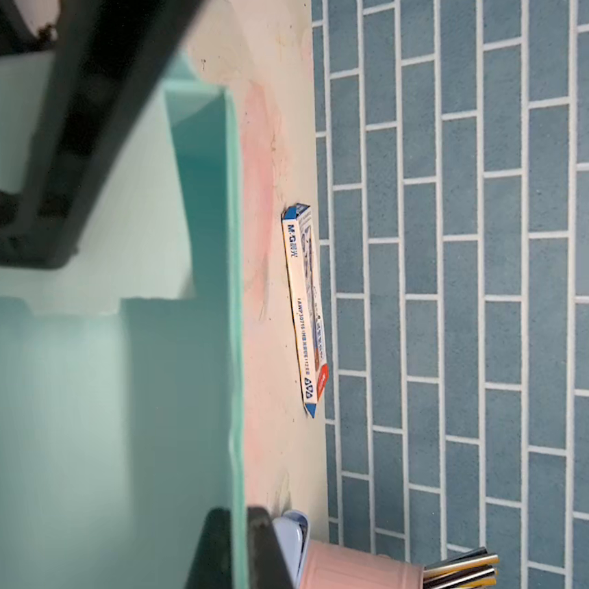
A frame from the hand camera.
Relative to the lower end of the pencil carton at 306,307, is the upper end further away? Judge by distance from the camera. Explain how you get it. Ends: upper 296,203; lower 318,415
Axis, lower to upper (right, down, forward): x=-0.10, y=-0.94, z=-0.34
Result: no
